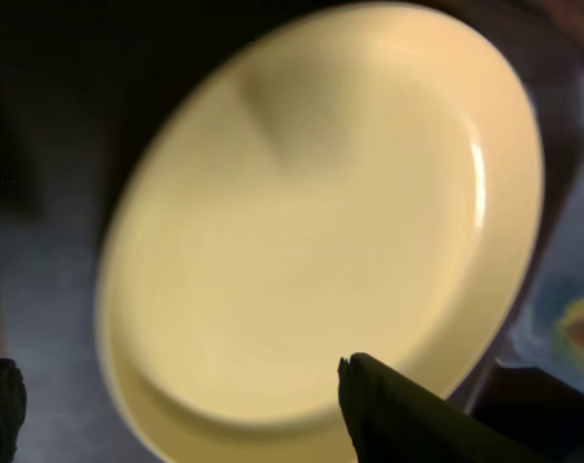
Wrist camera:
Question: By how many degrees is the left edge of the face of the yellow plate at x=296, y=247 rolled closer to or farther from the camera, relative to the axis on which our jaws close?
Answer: 17° closer

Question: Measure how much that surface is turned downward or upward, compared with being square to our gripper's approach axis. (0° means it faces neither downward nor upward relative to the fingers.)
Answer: 6° up

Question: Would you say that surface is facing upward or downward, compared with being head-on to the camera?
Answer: down

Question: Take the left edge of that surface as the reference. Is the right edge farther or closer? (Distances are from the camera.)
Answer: farther

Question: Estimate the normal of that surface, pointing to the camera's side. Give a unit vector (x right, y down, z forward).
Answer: (0.52, 0.33, -0.79)

